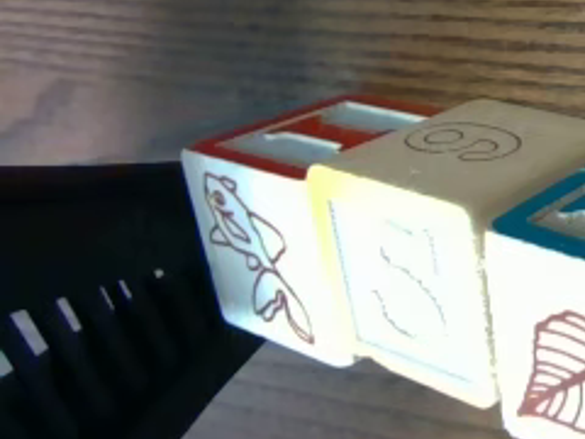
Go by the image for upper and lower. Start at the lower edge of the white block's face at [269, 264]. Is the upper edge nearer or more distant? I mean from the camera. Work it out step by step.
Normal (right, down, forward): [-0.80, 0.39, -0.45]
Result: nearer
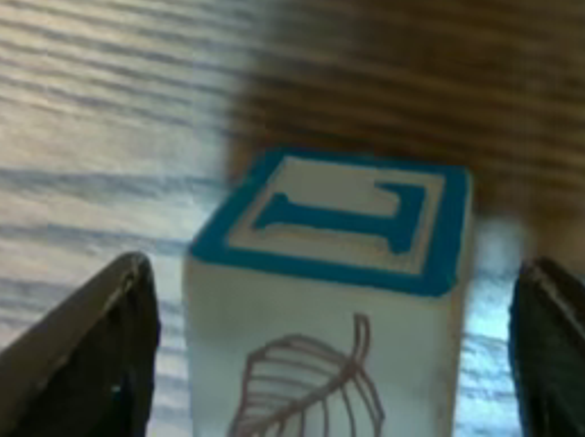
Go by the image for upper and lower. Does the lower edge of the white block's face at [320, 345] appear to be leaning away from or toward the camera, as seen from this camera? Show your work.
Normal (right, down, forward): [-0.28, 0.46, -0.85]
Result: away
